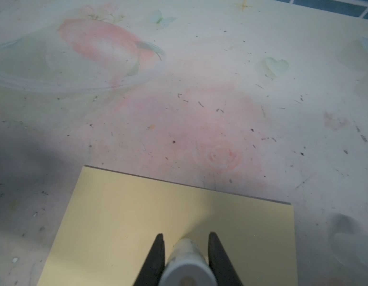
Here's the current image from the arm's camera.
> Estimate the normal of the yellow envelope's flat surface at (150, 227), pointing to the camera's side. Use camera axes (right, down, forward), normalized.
[0.01, -0.41, -0.91]
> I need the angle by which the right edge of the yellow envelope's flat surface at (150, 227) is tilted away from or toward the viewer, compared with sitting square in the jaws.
0°
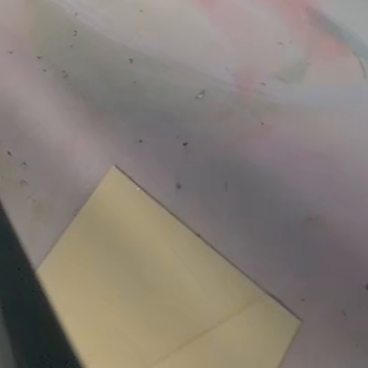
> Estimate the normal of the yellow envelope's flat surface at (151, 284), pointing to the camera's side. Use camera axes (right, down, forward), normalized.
[0.18, -0.37, -0.91]
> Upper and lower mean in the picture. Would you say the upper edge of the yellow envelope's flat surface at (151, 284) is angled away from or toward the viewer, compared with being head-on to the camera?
away from the viewer
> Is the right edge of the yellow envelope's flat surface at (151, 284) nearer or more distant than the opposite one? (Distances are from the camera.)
more distant
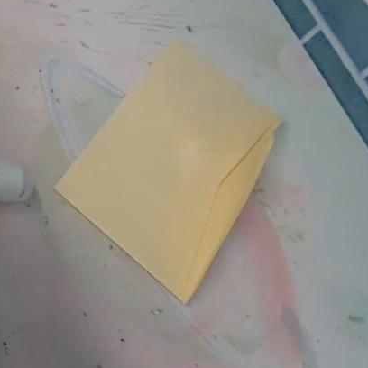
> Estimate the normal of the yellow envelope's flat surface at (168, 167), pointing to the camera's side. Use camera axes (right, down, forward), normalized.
[0.61, -0.49, -0.62]
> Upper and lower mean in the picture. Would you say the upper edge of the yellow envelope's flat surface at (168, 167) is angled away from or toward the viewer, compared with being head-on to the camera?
away from the viewer
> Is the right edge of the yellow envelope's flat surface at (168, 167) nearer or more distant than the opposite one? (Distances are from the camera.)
more distant
